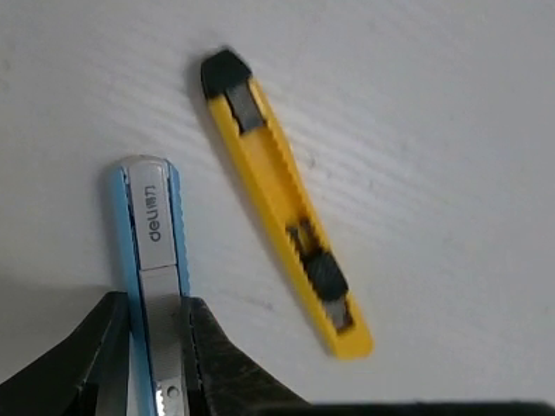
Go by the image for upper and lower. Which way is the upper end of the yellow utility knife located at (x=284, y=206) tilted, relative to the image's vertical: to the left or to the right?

left

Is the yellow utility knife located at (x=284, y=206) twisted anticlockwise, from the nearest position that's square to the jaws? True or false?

true

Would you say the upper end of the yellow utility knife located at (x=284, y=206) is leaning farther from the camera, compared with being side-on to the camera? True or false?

false

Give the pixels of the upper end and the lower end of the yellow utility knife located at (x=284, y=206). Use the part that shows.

(x=215, y=53) and (x=353, y=360)

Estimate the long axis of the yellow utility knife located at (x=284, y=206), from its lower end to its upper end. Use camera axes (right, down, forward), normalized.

(-0.39, -0.86, -0.31)

